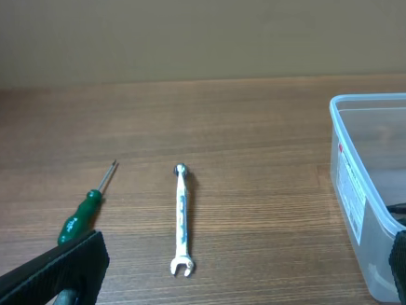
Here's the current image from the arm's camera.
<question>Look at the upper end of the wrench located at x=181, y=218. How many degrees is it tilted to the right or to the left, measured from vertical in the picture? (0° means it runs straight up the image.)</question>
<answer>0°</answer>
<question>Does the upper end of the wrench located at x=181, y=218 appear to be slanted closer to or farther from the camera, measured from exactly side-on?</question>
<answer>farther</answer>
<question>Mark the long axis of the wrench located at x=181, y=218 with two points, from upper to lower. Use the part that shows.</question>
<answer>x=181, y=163 and x=181, y=277</answer>
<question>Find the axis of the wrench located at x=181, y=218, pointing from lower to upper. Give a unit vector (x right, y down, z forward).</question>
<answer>x=-0.05, y=-0.72, z=0.70</answer>
